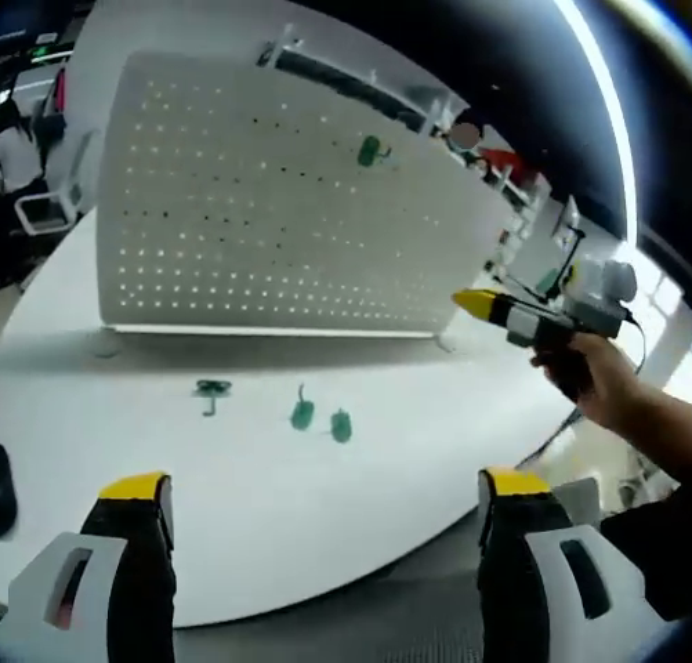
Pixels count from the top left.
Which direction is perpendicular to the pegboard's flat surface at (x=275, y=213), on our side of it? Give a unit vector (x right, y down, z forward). [0.43, 0.64, -0.64]
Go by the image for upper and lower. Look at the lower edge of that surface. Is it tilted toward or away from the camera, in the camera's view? Away.
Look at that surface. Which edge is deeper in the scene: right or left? Right.
